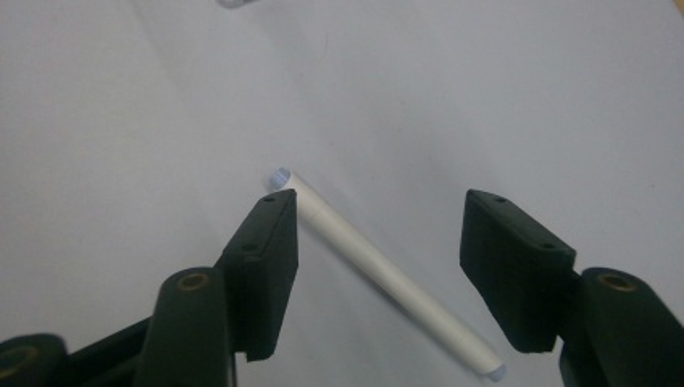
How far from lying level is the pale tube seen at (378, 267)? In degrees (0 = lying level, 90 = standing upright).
0 deg
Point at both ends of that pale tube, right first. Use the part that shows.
(501, 379) and (274, 173)
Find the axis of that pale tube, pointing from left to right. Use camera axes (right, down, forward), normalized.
(0.74, 0.67, 0.01)
